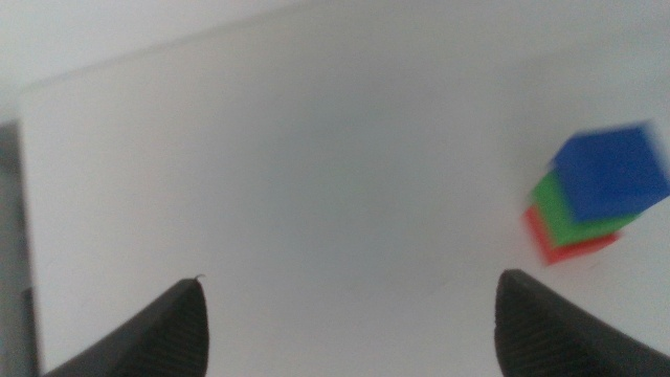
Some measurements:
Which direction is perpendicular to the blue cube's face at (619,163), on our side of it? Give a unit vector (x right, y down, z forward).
[-0.12, -0.32, -0.94]
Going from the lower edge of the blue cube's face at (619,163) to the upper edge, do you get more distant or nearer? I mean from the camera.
more distant
